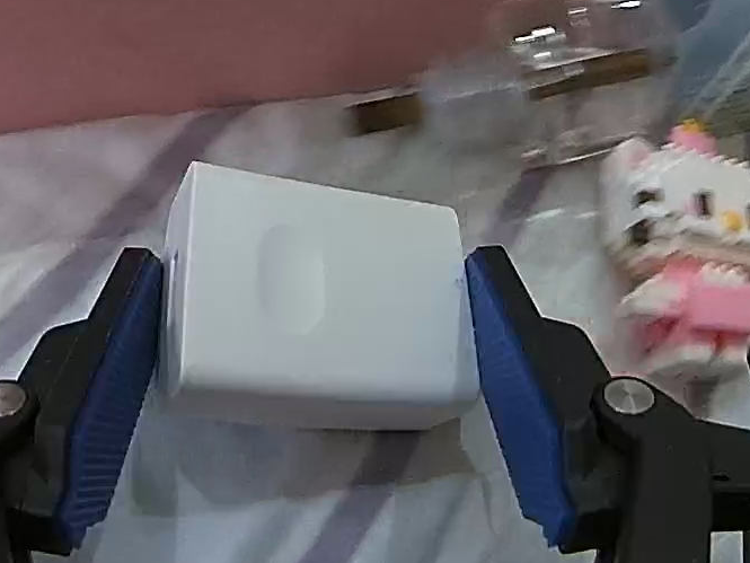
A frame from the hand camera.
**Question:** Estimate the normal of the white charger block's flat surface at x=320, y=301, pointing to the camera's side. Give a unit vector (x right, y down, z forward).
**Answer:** (0.36, -0.35, -0.87)

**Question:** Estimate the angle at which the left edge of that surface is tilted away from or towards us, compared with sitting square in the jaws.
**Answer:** 15 degrees towards us

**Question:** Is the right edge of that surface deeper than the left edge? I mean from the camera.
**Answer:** yes

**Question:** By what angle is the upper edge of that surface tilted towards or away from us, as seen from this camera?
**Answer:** 19 degrees away from us

